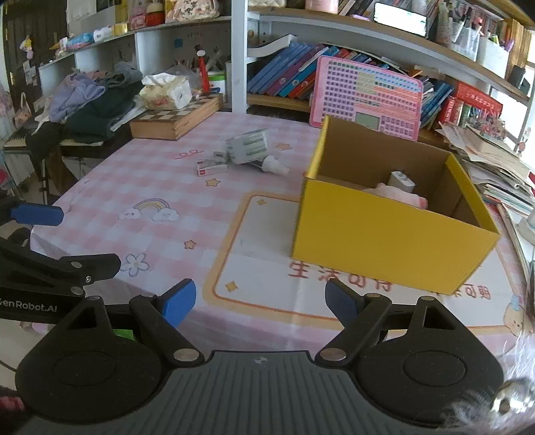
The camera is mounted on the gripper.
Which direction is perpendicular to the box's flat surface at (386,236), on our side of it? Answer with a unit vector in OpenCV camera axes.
(-0.29, 0.64, -0.71)

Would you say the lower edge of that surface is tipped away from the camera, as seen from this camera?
yes

